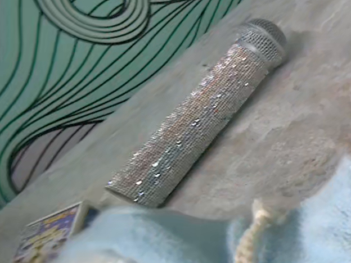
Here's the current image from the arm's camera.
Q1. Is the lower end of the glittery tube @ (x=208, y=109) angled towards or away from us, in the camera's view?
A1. towards

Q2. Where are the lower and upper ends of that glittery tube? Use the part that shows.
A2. (x=129, y=200) and (x=278, y=28)

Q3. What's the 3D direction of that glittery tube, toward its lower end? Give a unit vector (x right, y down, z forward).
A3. (-0.57, 0.79, -0.21)

